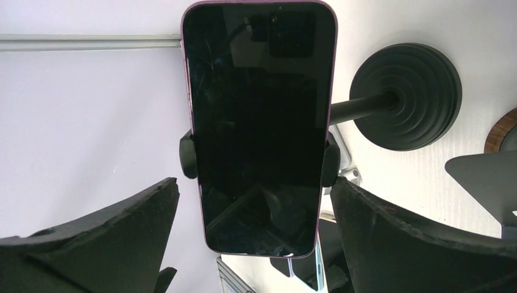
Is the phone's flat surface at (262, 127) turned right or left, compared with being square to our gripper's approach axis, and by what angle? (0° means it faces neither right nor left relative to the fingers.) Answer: Left by 3°
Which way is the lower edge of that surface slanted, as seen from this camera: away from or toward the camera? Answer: Away from the camera
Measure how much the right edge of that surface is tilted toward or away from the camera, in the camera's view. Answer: Toward the camera by 2°
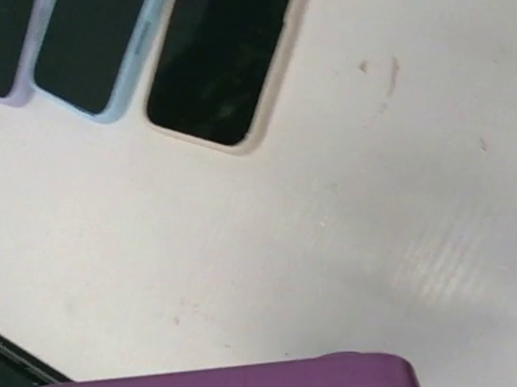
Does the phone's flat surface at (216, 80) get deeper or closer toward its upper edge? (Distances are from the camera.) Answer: Deeper
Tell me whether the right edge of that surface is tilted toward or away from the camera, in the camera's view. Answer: Toward the camera
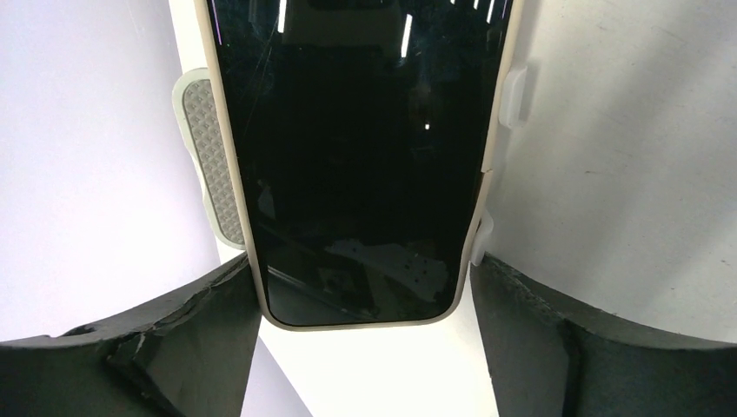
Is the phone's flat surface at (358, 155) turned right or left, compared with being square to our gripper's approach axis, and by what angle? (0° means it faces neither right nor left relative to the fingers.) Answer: Right by 4°
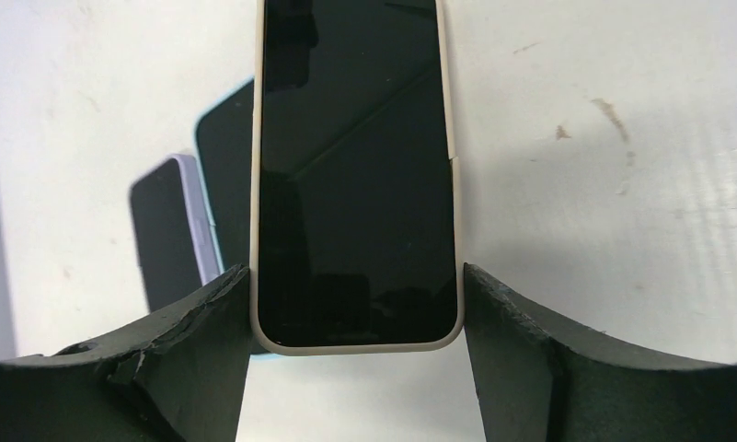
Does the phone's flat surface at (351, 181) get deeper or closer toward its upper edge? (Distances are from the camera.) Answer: Deeper
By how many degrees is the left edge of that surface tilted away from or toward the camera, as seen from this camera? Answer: Away from the camera by 2°
